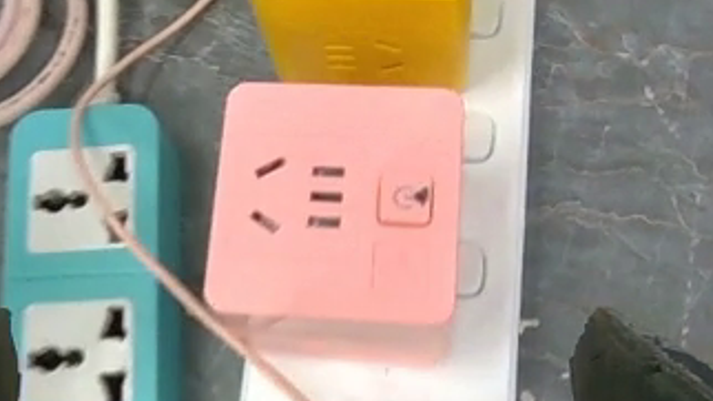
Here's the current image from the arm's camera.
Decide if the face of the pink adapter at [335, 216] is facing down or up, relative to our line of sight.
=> Up
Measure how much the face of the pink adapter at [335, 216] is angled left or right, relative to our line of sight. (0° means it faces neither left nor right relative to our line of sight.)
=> 6° left
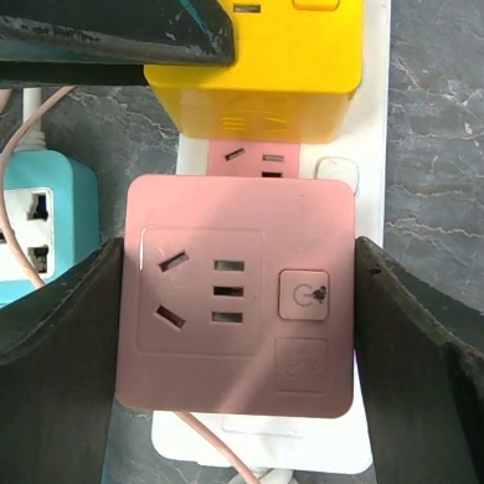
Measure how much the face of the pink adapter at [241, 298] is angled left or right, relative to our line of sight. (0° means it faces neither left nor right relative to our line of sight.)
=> 1° left
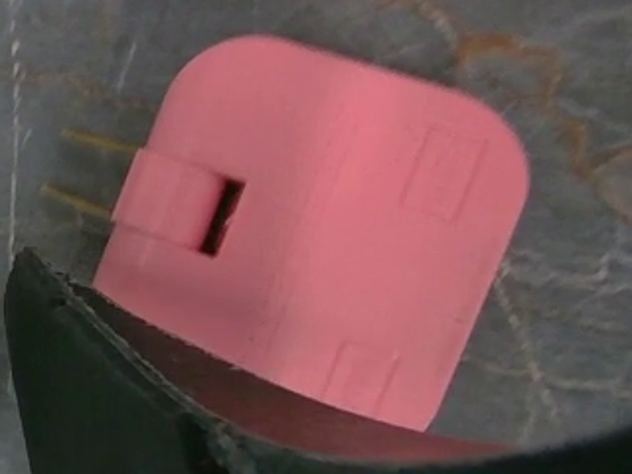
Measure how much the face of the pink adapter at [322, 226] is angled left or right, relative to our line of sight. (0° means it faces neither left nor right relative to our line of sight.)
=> 11° right
